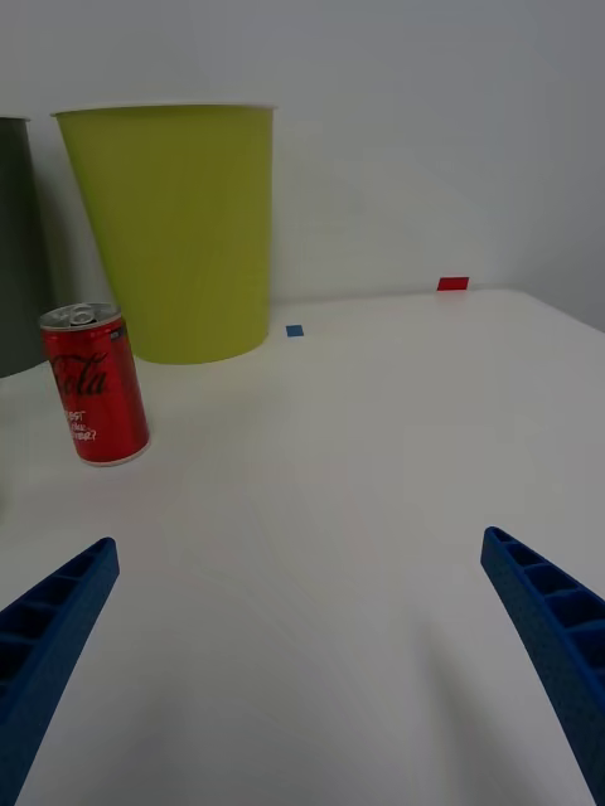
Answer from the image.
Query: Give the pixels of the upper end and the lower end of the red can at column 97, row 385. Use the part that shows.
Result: column 76, row 304 and column 117, row 463
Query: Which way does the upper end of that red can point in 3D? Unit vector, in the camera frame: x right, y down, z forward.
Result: x=-0.04, y=-0.89, z=-0.46
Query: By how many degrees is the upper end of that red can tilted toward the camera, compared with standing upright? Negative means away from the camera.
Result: -1
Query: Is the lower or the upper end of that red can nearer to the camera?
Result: upper
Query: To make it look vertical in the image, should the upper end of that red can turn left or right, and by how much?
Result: turn it right by 14°
